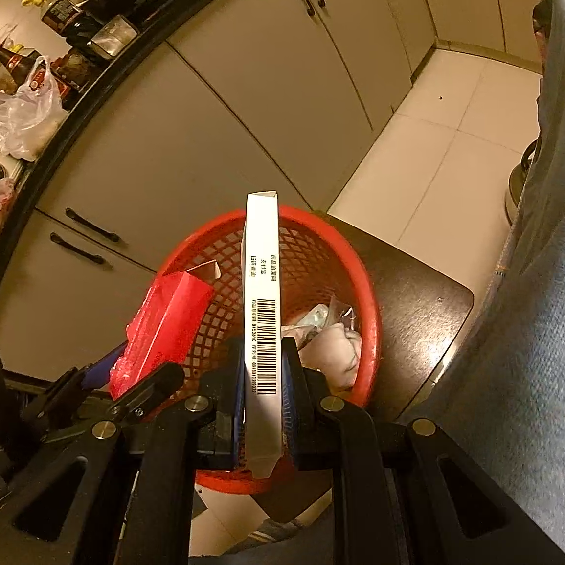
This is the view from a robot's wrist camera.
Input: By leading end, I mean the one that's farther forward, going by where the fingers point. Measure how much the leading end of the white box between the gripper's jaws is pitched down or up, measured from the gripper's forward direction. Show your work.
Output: Ends: upper (260, 192); lower (263, 478)
Axis, lower to upper (right, down, forward): (-0.04, -0.93, 0.37)
Fingers: (-0.08, -0.31, 0.95)
Result: up by 50 degrees
